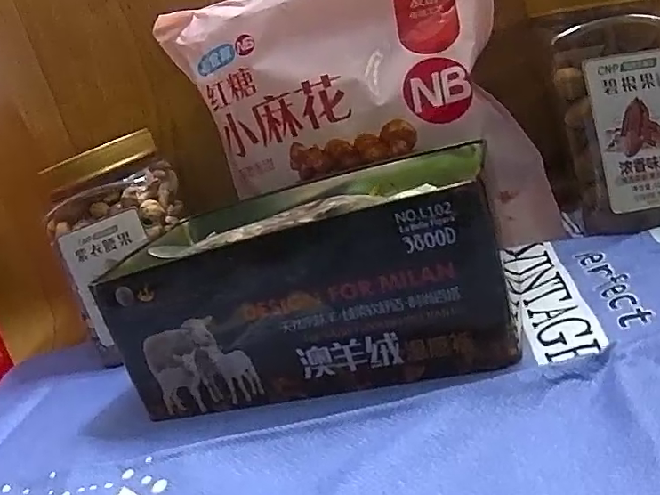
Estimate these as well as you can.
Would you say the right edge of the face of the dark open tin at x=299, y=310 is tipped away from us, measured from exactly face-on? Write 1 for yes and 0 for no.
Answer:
0
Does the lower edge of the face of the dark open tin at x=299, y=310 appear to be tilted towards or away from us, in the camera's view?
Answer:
Away.
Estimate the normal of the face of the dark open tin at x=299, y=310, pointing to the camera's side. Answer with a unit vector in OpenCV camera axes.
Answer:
[-0.24, 0.28, -0.93]
